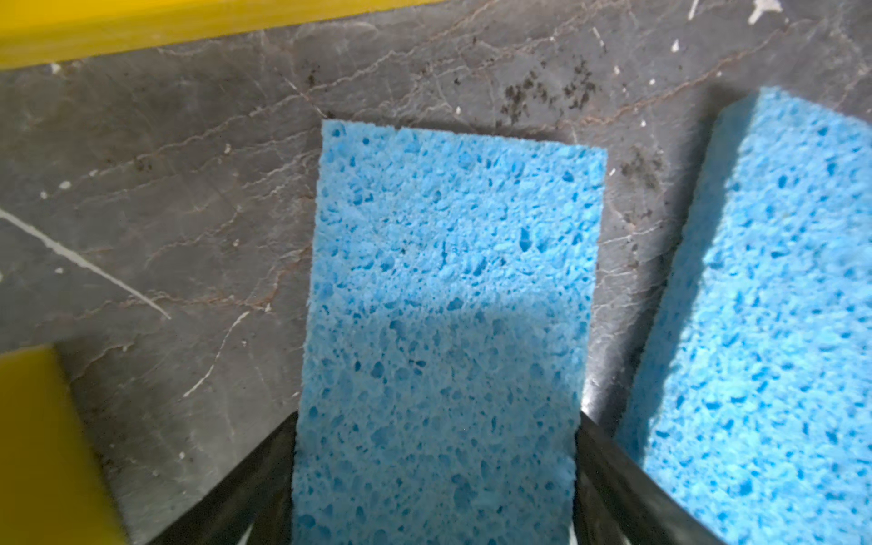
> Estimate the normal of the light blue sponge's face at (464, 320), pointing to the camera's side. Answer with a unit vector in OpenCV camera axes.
(0.01, 0.01, -1.00)
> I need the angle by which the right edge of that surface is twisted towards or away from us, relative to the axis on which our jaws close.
0°
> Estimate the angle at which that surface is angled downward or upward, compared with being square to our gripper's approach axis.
up by 28°
